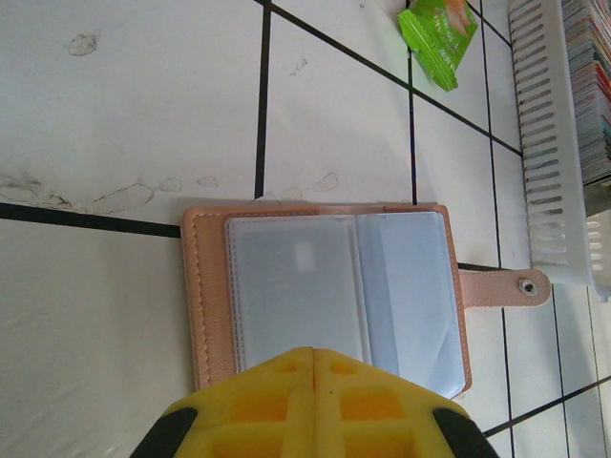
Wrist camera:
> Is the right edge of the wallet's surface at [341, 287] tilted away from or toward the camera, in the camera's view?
Away.
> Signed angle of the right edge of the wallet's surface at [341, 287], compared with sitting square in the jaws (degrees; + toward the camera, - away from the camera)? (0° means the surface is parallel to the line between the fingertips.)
-39
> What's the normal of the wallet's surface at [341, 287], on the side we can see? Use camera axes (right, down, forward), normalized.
x=0.63, y=-0.12, z=-0.77
